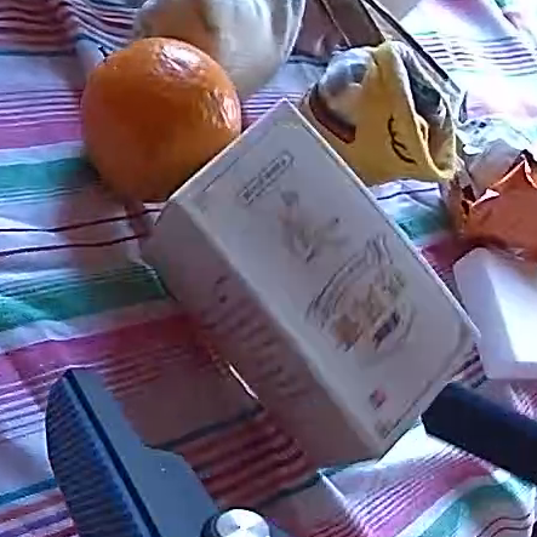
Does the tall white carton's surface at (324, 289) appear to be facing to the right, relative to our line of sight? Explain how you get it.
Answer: Normal (right, down, forward): x=0.20, y=-0.15, z=-0.97
Result: Yes
